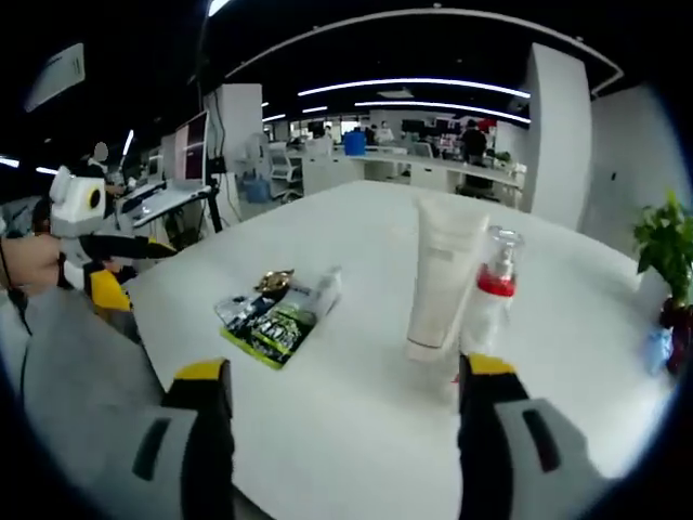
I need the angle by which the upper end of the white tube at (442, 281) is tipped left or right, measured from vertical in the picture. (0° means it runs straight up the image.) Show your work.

Ends: upper (456, 200); lower (419, 360)
Result: right by 13 deg

